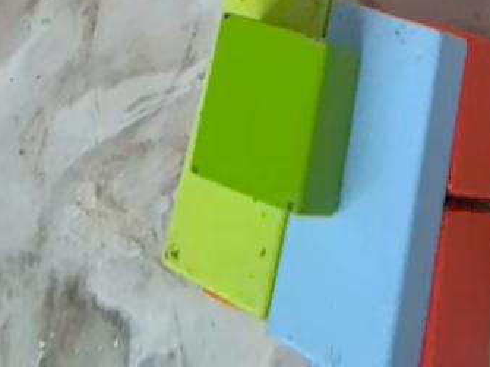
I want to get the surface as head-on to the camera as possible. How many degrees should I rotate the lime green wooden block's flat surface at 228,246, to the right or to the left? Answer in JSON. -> {"turn": "right", "degrees": 35}
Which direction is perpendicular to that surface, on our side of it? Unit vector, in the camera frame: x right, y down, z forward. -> [-0.56, -0.04, -0.82]
